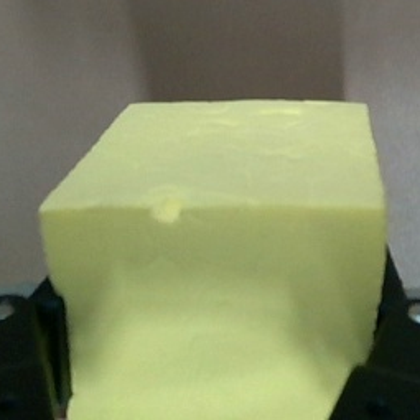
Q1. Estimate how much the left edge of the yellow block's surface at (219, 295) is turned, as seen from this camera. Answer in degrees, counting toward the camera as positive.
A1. -13

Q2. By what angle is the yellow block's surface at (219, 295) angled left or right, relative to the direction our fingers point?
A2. 7 degrees left

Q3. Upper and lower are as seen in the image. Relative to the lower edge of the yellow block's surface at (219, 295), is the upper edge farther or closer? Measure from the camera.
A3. closer

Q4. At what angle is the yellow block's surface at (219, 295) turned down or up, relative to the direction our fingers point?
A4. 7 degrees down

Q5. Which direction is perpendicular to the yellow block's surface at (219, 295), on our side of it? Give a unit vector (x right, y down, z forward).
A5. [-0.21, 0.46, -0.87]

